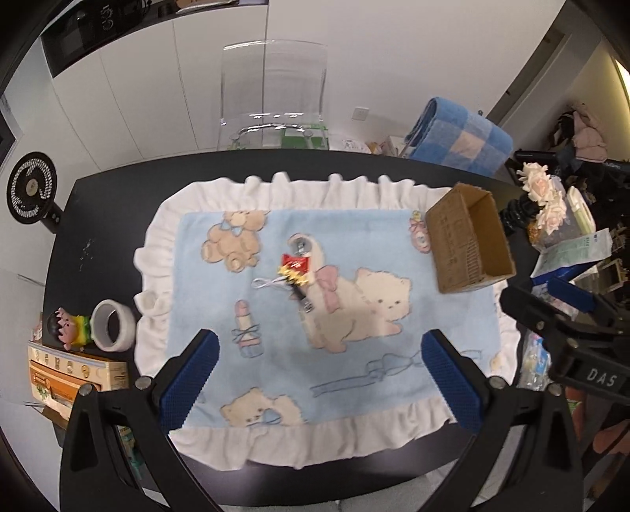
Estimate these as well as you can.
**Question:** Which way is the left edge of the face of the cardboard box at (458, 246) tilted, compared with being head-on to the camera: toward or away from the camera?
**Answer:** away

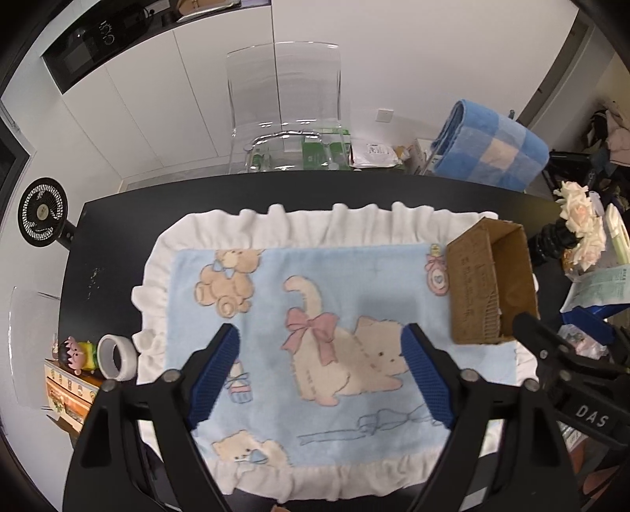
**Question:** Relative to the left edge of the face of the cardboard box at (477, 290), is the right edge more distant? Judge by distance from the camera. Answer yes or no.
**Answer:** no

